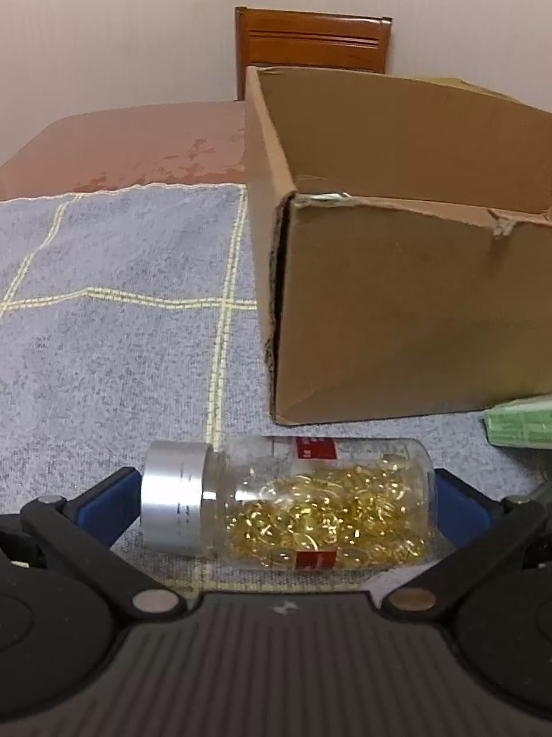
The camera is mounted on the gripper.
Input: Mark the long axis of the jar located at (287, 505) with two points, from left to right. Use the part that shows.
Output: (141, 498) and (434, 502)
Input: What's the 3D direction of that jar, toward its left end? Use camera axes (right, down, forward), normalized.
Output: (-1.00, -0.02, 0.01)
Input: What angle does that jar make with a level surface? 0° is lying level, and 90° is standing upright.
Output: 2°
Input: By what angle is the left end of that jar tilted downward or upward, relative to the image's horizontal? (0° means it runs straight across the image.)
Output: up by 1°
